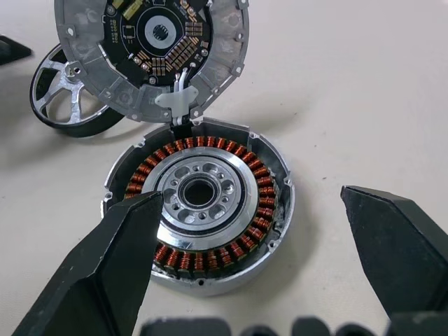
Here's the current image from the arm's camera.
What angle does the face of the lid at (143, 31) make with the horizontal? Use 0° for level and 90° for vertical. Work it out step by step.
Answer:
Normal (right, down, forward): x=0.34, y=0.42, z=-0.84
Up: x=-0.03, y=-0.59, z=-0.81
Result: 65°
